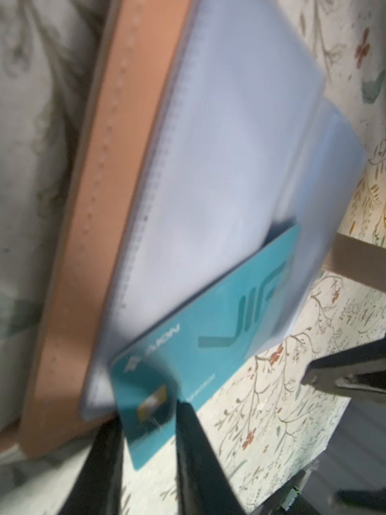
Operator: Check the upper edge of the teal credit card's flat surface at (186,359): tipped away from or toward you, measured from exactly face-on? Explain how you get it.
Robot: Normal (right, down, forward): x=0.74, y=0.32, z=-0.59
Result: toward me
